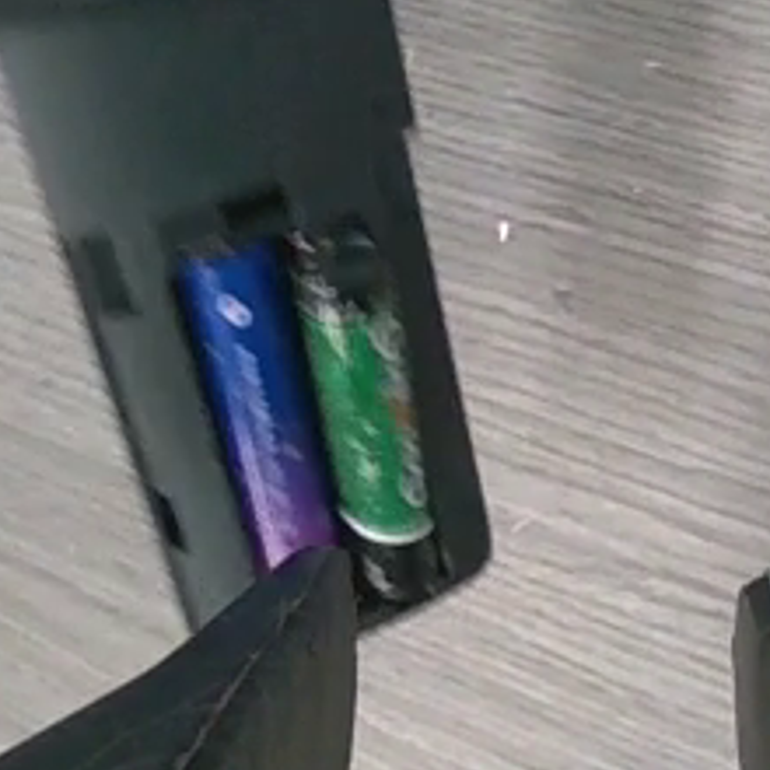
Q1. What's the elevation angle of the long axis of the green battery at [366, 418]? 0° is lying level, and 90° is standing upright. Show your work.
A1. Ends: upper [329, 231]; lower [404, 603]
Axis, lower to upper (right, down, forward): [-0.17, -0.90, -0.40]
Up: [-0.55, 0.16, -0.82]
Result: 16 degrees.

